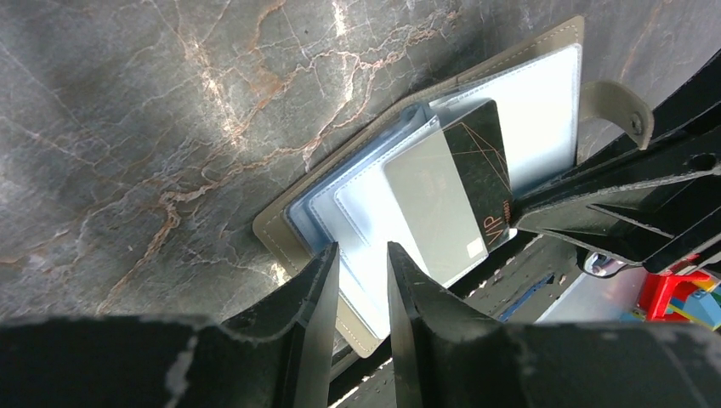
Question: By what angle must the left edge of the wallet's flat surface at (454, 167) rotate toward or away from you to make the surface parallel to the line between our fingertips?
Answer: turn it away from me by 24 degrees

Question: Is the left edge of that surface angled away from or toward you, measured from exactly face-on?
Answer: toward

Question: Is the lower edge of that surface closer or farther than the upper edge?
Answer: farther

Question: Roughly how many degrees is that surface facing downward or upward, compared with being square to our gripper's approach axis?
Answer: up by 20 degrees

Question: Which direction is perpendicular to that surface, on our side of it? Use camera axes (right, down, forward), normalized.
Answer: (0.39, 0.47, -0.79)

